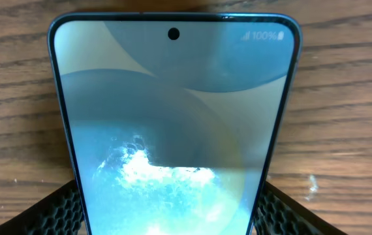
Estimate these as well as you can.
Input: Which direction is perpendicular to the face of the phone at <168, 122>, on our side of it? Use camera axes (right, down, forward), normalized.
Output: [0.09, 0.41, -0.91]
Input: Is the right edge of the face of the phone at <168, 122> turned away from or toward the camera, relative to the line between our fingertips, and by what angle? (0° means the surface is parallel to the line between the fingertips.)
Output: 0 deg.
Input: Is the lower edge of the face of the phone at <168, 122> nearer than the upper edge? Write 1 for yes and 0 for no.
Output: 0
